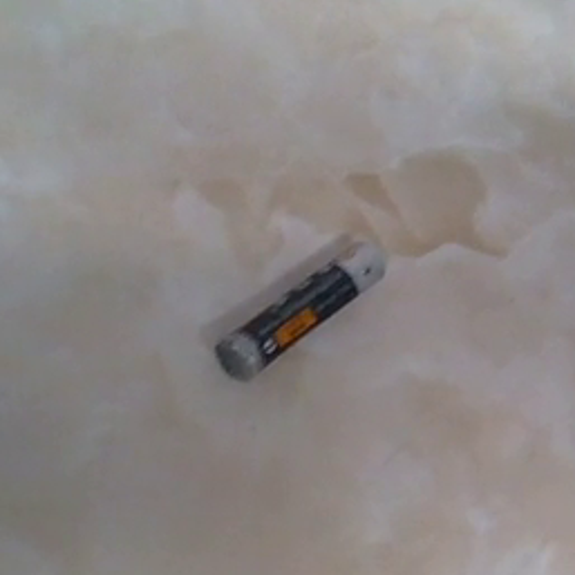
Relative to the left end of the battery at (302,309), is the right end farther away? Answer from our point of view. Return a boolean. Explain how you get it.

Ends: right (381,249); left (224,369)
Axis, left to right (right, down, forward): x=0.69, y=-0.50, z=0.53
Result: True

